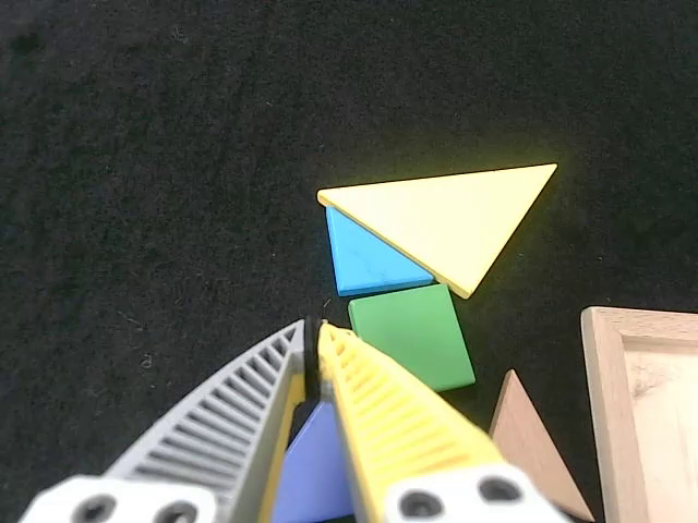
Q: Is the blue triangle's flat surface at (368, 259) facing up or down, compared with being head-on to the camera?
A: Up.
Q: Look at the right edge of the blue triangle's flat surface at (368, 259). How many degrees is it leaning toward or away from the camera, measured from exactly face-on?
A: 5° away from the camera.
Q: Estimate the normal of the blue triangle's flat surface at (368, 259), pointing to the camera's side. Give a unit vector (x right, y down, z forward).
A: x=0.05, y=-0.40, z=-0.92
